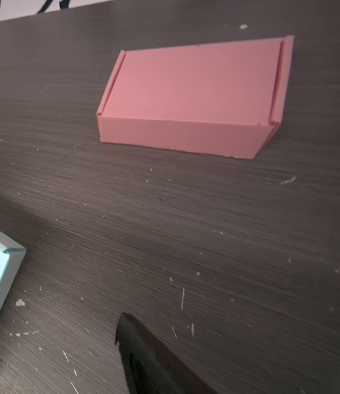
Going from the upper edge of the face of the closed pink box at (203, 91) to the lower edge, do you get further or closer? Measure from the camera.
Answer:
closer
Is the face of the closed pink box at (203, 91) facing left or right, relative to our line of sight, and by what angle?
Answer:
7 degrees right
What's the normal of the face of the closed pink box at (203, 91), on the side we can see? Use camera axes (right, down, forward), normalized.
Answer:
x=0.08, y=-0.45, z=-0.89
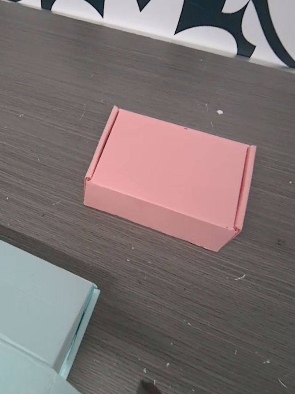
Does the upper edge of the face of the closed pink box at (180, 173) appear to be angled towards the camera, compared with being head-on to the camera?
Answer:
no
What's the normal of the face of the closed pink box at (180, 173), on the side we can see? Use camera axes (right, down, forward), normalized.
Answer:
x=0.18, y=-0.54, z=-0.82
